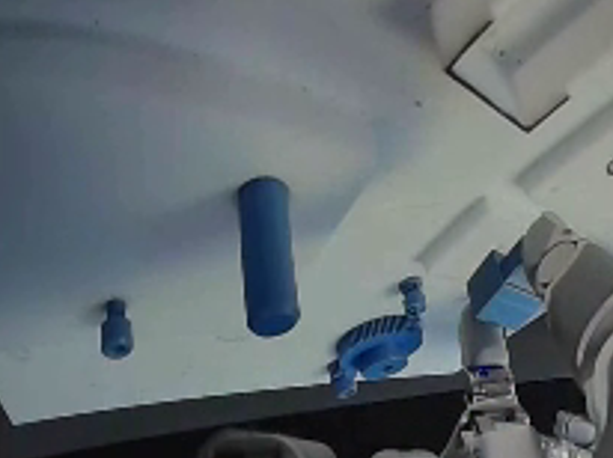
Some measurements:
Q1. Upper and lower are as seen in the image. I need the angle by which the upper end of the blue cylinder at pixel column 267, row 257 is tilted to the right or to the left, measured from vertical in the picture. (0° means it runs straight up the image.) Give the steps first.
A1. Ends: upper column 264, row 176; lower column 274, row 335
Result: To the left by 4°.

